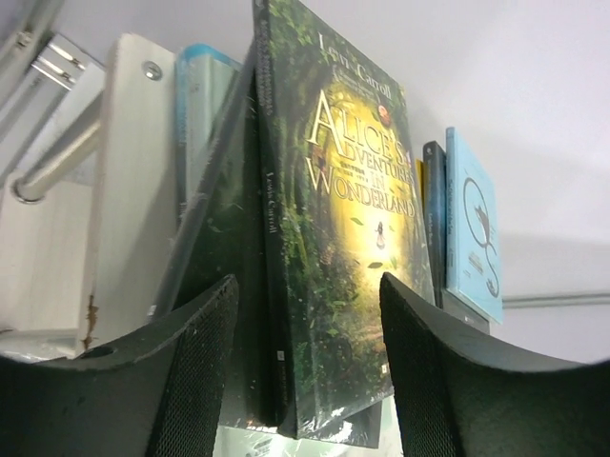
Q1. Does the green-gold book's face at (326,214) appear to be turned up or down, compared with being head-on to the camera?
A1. up

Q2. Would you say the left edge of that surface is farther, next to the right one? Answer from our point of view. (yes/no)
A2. no

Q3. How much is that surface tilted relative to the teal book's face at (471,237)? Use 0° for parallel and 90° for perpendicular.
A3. 1°

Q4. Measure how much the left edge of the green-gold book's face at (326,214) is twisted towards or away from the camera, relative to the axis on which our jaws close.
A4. 48° towards

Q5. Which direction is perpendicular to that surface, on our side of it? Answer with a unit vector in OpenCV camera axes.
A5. [0.73, -0.18, -0.66]

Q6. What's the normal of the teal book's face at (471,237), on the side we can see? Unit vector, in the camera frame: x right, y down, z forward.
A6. [0.72, -0.18, -0.67]

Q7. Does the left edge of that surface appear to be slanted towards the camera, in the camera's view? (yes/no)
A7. yes

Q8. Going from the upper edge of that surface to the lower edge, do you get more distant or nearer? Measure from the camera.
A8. nearer

